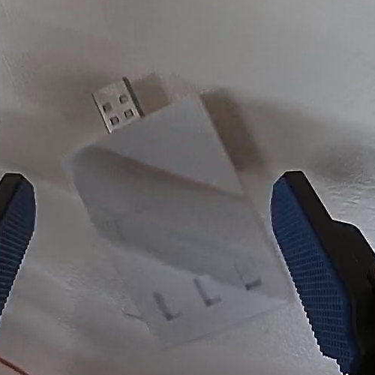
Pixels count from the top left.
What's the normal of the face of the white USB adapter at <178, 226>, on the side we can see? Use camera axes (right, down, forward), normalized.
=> x=-0.11, y=0.19, z=-0.97
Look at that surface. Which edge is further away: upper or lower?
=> Lower.
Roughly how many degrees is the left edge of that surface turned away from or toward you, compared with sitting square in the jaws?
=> Away by 11 deg.
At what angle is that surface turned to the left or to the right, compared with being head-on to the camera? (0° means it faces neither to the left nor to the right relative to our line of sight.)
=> Left by 8 deg.
